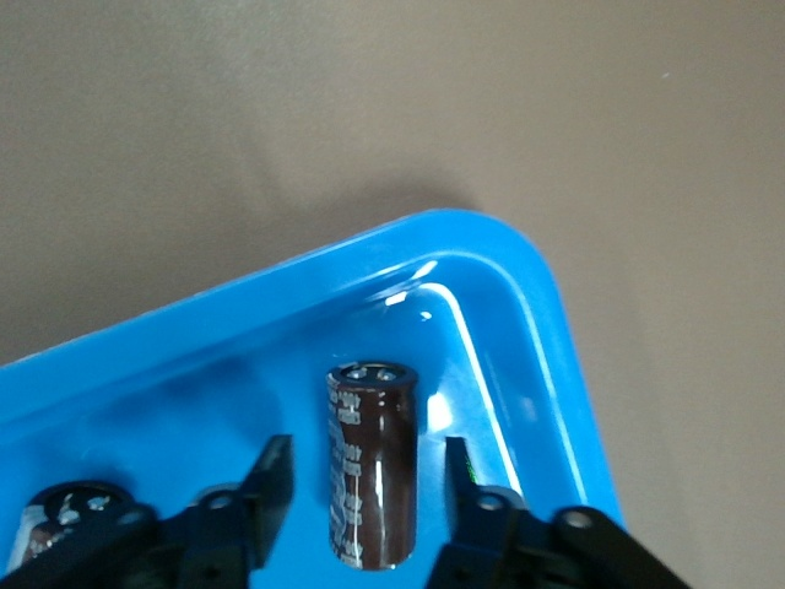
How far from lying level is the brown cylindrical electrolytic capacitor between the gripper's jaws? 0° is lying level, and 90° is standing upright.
5 degrees
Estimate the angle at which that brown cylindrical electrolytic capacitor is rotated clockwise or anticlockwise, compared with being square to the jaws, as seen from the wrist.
2 degrees clockwise
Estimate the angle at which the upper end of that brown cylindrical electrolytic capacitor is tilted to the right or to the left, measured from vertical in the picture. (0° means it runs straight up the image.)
1 degree to the right
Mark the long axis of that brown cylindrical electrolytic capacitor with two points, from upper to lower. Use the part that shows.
(376, 362) and (373, 571)
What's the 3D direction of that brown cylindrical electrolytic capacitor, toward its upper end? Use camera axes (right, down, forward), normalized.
[0.02, -1.00, -0.05]
